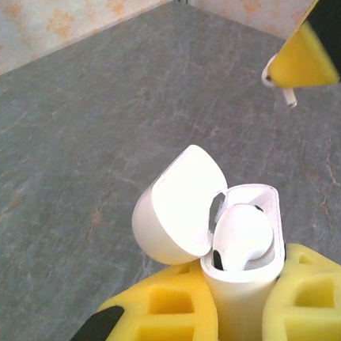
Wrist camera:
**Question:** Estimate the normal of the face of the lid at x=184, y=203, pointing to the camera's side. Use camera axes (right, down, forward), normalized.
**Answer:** (0.70, -0.59, -0.41)

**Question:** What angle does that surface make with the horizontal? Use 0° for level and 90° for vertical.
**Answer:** 50 degrees

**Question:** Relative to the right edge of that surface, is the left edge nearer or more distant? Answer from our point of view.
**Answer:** nearer

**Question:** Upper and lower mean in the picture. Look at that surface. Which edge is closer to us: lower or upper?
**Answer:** lower

